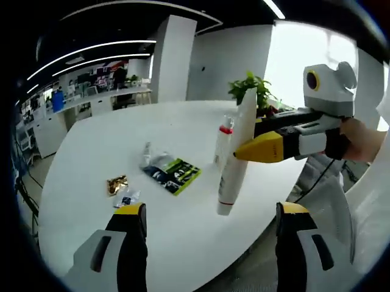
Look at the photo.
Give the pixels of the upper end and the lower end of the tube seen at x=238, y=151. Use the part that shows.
x=250, y=87 and x=221, y=215
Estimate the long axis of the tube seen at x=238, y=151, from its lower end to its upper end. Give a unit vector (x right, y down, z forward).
(0.05, -0.90, -0.43)
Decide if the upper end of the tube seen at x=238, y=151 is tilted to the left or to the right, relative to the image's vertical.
To the right
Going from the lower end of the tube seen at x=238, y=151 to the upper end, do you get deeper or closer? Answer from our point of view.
Closer
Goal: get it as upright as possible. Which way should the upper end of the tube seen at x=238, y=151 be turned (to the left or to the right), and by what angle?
Turn it to the right by 3°
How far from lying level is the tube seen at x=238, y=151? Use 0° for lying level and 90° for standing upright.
85°
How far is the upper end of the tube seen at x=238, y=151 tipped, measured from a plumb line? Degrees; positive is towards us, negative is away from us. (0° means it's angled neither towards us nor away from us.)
-4
